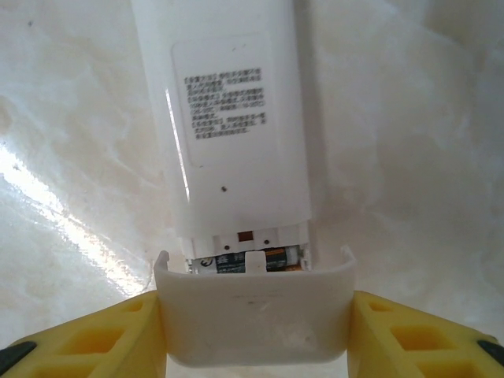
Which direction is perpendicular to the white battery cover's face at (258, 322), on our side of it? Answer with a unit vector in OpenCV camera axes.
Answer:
x=0.04, y=0.23, z=-0.97
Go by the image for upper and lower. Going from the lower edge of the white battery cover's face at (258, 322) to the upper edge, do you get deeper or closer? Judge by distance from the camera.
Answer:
Closer.
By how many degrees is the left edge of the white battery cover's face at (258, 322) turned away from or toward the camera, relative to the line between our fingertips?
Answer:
Toward by 2 degrees.
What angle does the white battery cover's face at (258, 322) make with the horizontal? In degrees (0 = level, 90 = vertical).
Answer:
2 degrees.
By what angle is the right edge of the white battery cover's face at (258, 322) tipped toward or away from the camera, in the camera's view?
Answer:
Away by 5 degrees.
